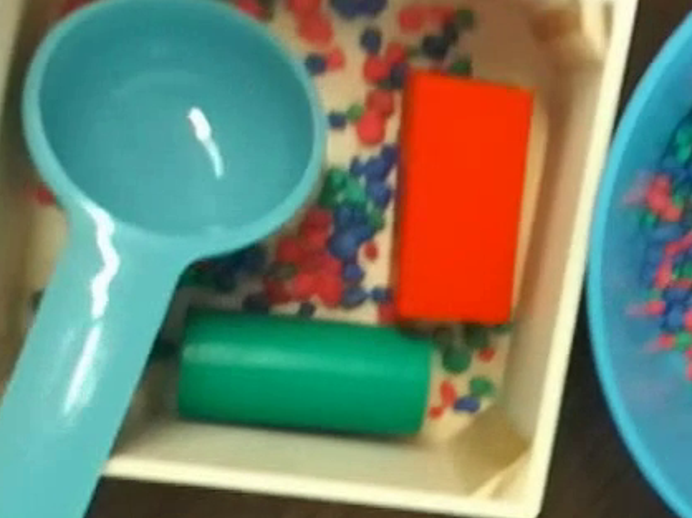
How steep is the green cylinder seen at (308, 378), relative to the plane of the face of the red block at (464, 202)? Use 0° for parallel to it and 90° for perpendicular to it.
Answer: 1 degree
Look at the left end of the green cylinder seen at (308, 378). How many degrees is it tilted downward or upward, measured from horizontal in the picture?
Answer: 6 degrees upward
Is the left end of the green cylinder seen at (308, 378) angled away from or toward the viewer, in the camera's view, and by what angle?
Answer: 1 degree toward the viewer
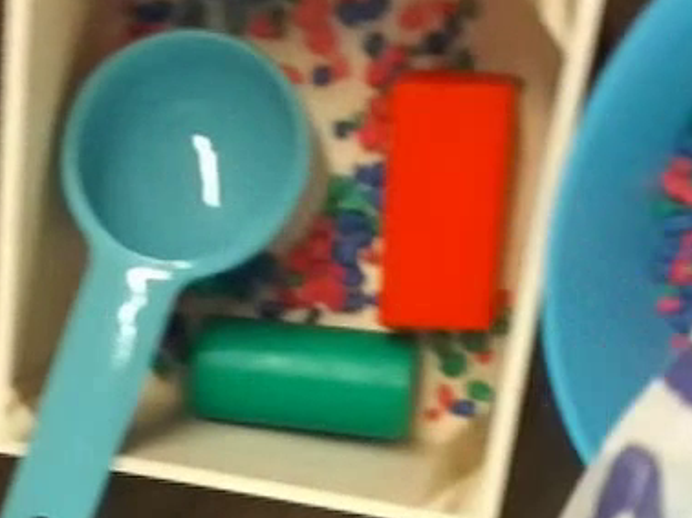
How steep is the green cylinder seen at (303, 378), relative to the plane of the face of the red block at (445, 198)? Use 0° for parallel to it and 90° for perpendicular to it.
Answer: 1 degree
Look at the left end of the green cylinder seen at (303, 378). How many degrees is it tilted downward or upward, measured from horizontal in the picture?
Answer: 6 degrees upward
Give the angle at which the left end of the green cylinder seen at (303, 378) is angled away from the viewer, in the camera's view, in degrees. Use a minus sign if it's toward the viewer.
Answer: 9
